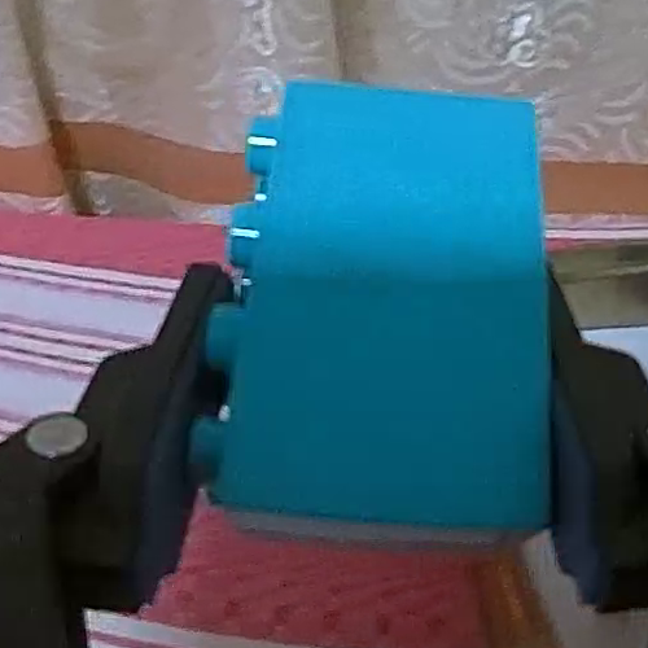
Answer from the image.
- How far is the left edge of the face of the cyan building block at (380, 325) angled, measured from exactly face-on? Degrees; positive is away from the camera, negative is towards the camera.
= -4
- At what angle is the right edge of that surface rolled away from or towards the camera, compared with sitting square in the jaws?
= 2° away from the camera
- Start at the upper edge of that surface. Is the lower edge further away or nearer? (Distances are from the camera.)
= nearer
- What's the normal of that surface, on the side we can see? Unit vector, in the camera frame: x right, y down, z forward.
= [0.01, -0.38, -0.93]
